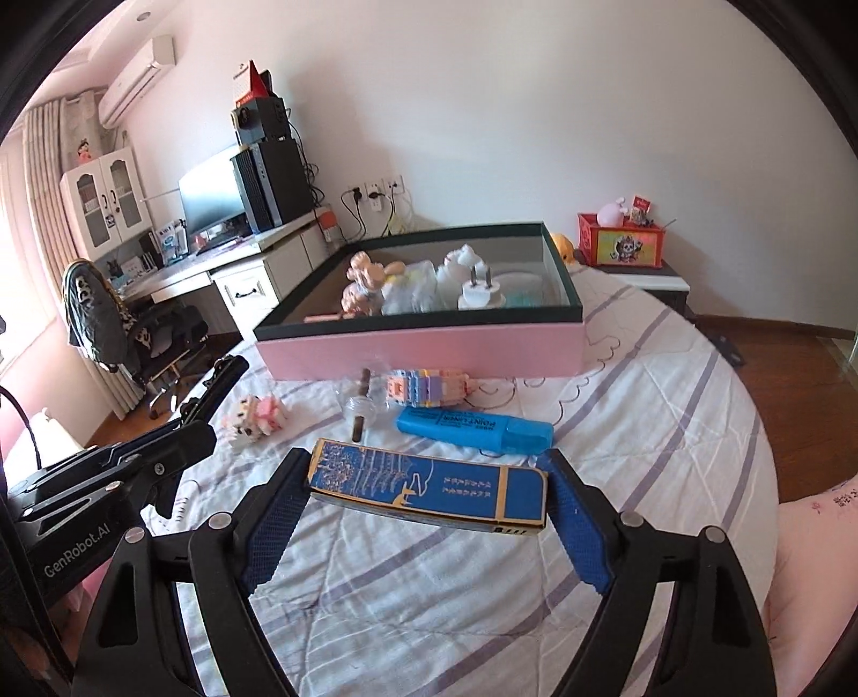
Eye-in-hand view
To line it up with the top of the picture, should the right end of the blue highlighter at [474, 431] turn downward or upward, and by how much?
Turn it 10° up.
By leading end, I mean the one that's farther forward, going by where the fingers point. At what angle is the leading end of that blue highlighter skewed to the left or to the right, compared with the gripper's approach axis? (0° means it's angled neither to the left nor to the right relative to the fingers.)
61° left.
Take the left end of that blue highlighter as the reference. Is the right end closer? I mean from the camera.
Yep.
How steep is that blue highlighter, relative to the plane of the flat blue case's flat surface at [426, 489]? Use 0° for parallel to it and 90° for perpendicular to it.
14°.
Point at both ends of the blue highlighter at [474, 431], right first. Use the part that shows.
[553, 444] and [396, 416]
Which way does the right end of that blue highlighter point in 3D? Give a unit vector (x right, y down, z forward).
(0.88, 0.07, -0.46)
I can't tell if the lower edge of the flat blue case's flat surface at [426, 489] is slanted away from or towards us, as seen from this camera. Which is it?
Towards.
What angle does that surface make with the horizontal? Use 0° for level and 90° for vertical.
14°.
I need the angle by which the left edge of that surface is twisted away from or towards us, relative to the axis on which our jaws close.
5° away.
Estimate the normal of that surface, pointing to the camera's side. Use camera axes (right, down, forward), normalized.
(-0.06, -0.67, -0.74)
